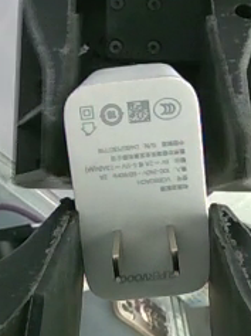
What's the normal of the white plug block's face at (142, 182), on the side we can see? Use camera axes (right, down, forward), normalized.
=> (-0.04, 0.21, -0.98)
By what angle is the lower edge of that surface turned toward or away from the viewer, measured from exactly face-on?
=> 14 degrees away
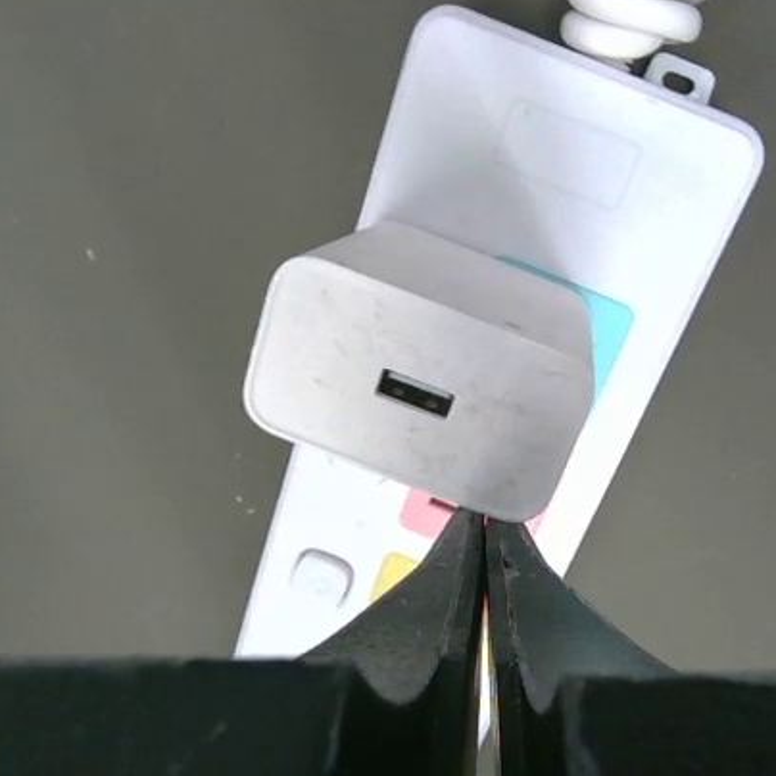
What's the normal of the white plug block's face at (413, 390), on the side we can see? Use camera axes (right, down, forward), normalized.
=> (-0.23, 0.30, -0.92)
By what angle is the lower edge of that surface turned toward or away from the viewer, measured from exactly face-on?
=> 18 degrees away
